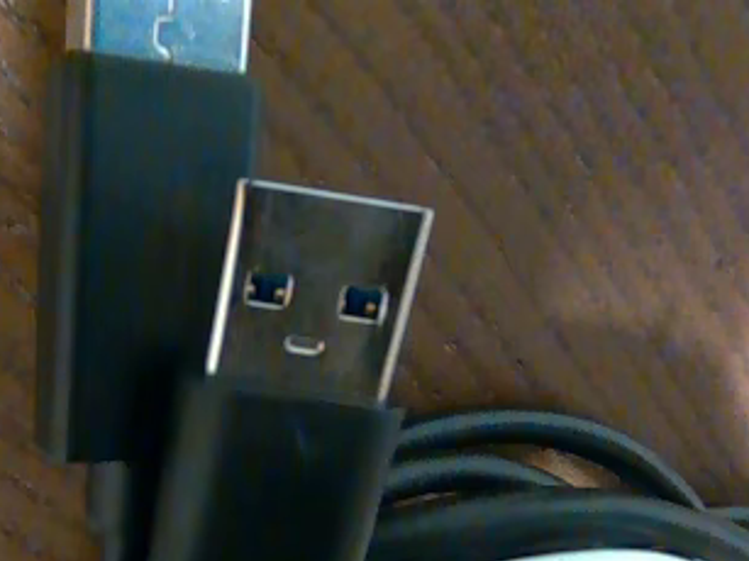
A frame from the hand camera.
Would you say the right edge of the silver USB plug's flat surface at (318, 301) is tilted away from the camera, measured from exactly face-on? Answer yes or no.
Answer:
yes
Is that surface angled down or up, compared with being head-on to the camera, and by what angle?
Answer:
6° down
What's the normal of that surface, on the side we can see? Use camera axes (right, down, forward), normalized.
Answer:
[0.29, 0.08, -0.95]
